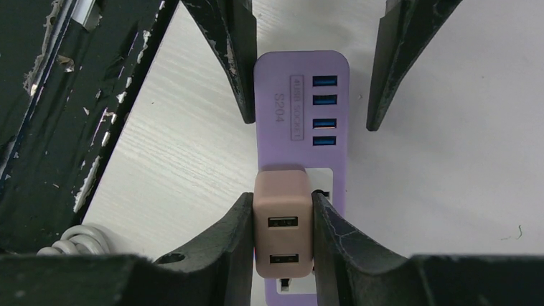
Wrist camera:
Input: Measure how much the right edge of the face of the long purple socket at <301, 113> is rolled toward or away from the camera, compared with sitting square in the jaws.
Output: away by 1 deg
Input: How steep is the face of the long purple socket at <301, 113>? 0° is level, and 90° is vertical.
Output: 12 deg
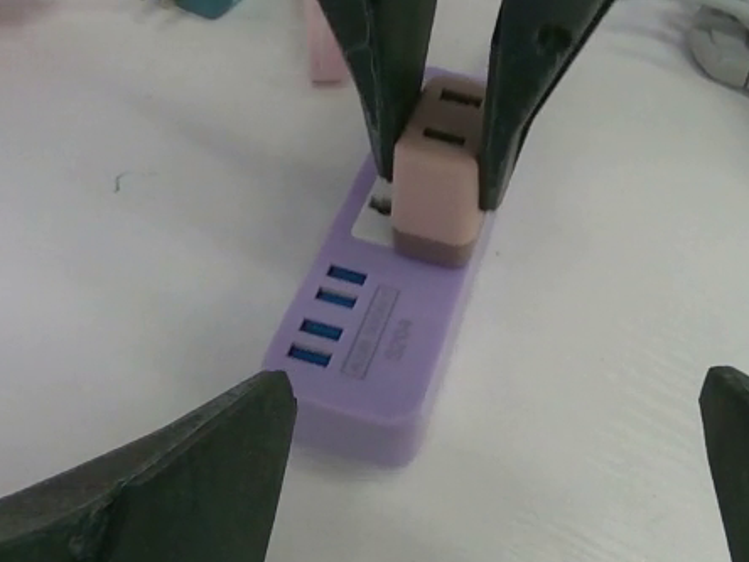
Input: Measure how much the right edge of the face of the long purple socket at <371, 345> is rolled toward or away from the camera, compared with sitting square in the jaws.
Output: away by 5 deg
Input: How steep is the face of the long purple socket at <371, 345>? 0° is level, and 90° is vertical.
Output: 4 deg
